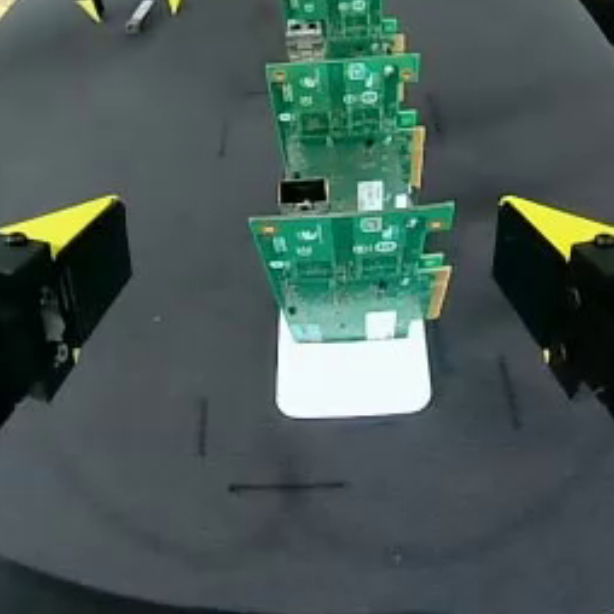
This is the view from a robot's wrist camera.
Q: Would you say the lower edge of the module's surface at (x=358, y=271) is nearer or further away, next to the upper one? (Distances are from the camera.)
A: Further away.
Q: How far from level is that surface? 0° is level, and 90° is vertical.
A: 90 degrees.
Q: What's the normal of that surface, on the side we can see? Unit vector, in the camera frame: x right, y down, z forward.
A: x=-0.03, y=0.92, z=-0.40
